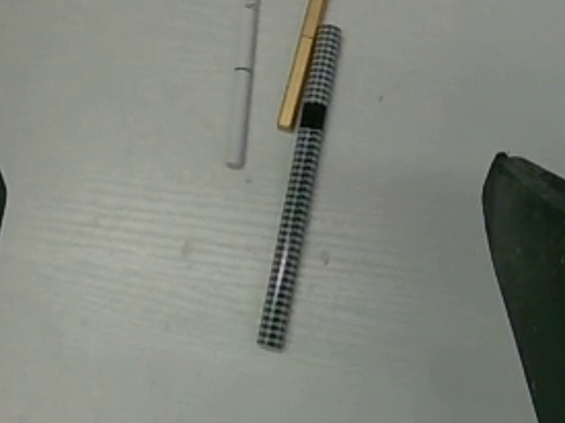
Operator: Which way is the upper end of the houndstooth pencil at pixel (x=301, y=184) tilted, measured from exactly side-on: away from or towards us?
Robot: away
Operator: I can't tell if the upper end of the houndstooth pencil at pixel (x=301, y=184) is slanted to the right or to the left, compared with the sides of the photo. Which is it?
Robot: right
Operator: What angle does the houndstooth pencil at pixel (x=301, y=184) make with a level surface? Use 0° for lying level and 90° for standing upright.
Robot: 0°
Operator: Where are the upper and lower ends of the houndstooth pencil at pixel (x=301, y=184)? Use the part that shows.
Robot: (x=329, y=26) and (x=270, y=349)
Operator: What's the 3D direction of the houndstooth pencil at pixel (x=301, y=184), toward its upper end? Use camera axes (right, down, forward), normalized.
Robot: x=0.19, y=-0.96, z=0.20
